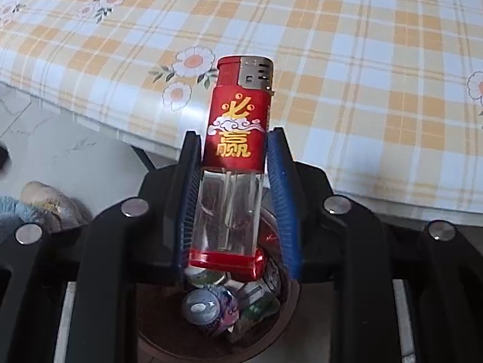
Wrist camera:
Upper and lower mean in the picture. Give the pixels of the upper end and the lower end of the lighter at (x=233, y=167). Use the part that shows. (x=245, y=55) and (x=221, y=277)
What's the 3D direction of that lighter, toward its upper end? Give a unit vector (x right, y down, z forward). (0.10, -0.99, 0.12)
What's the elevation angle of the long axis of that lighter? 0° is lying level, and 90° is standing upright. 15 degrees
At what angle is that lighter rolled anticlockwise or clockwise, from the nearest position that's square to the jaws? 8 degrees clockwise
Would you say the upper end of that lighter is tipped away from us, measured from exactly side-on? Yes
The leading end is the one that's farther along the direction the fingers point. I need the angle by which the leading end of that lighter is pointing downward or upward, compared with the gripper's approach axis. 48 degrees up
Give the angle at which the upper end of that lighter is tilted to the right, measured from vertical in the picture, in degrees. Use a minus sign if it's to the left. 6
